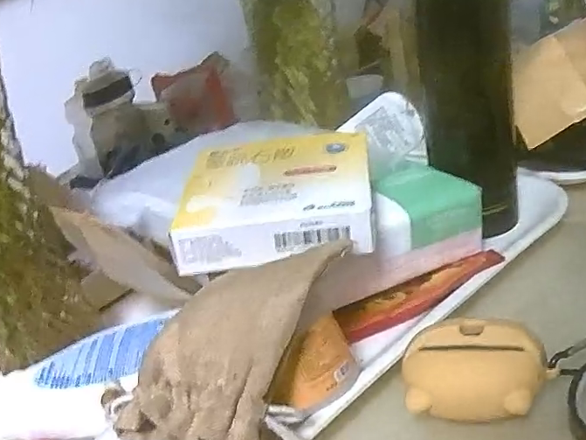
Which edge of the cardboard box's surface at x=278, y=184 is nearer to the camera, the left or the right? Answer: right
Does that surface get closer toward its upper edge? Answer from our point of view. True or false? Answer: false
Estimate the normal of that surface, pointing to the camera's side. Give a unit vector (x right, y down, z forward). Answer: (-0.13, -0.84, -0.52)
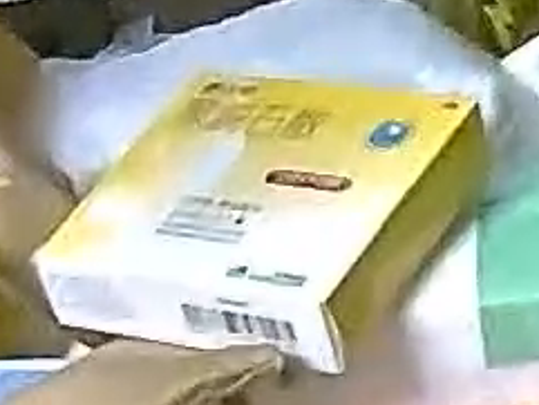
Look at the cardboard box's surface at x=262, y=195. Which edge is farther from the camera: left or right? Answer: left
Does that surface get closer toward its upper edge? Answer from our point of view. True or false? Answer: false
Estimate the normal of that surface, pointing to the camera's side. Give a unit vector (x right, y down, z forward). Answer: (-0.27, -0.77, -0.57)
